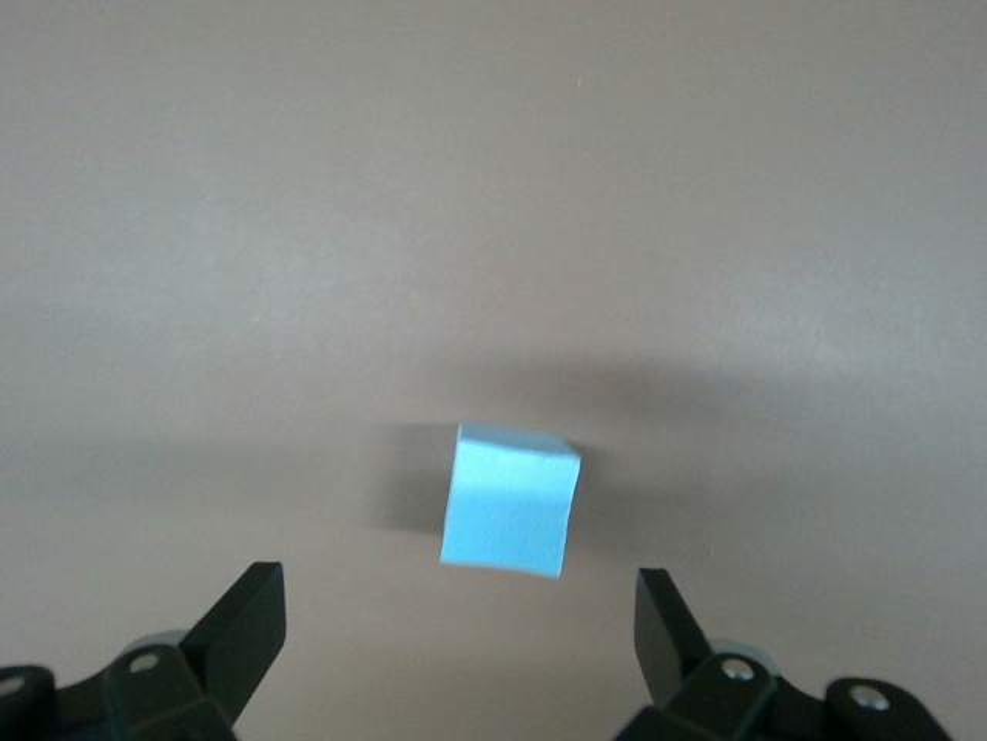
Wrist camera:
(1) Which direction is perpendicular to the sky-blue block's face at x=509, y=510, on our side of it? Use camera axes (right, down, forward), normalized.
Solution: x=0.05, y=0.09, z=-0.99
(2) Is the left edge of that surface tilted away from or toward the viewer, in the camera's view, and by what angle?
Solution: Toward by 5 degrees
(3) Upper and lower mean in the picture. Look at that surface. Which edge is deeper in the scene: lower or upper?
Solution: Lower
